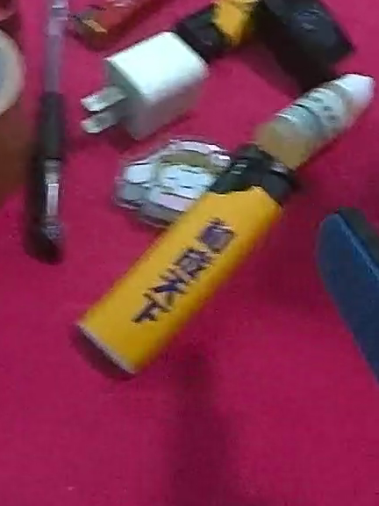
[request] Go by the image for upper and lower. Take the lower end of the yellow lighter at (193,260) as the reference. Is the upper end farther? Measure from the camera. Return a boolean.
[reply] True
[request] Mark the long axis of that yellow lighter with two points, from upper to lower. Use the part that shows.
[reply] (276,159) and (105,355)
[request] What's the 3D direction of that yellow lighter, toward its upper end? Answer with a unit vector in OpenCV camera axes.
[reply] [0.63, -0.74, 0.22]
